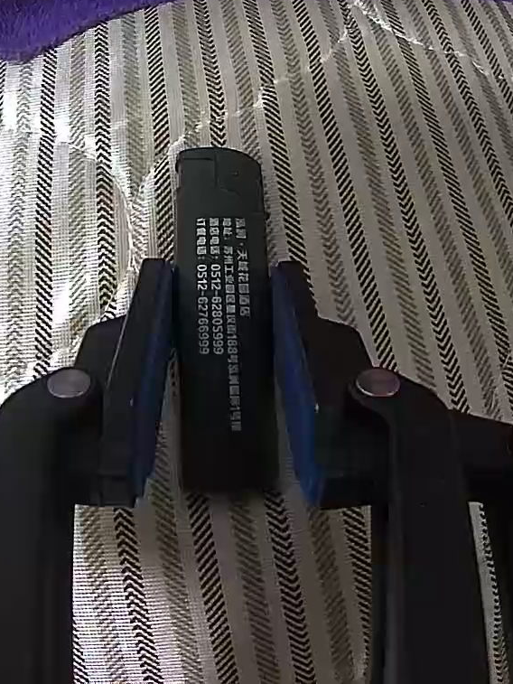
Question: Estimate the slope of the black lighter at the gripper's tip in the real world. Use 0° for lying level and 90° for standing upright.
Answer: 5 degrees.

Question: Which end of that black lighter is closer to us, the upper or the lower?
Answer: Lower.

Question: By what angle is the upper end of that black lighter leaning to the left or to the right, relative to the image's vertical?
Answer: Left by 1 degree.

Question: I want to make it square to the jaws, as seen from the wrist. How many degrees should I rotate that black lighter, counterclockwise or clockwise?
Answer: Turn it CW by 1 degree.

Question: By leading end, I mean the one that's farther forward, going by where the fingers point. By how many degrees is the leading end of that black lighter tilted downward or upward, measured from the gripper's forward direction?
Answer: Up by 47 degrees.

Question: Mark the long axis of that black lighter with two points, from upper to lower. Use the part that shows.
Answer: (219, 147) and (226, 496)

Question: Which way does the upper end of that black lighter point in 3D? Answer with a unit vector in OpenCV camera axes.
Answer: x=-0.04, y=-0.99, z=0.10

